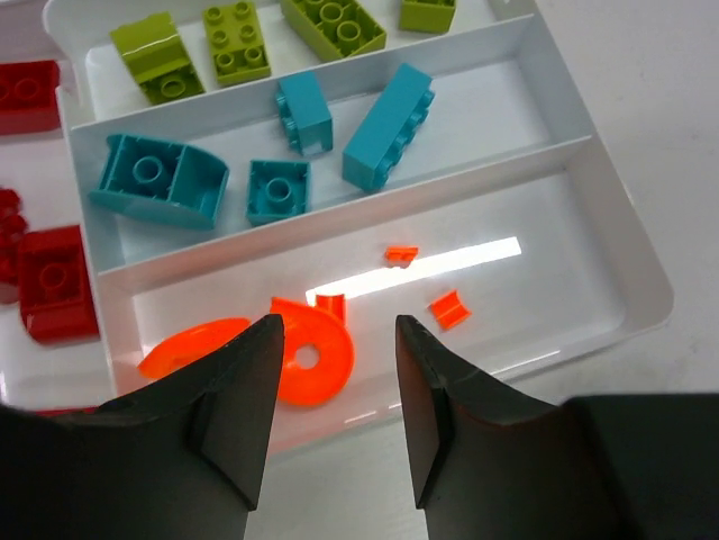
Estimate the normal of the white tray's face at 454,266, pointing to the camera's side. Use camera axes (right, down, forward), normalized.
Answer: x=0.03, y=-0.23, z=-0.97
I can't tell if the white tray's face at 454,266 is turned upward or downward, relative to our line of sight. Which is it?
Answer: upward
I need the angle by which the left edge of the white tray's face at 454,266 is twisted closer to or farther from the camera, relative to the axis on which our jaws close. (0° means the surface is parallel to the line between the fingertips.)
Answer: closer to the camera by 3 degrees
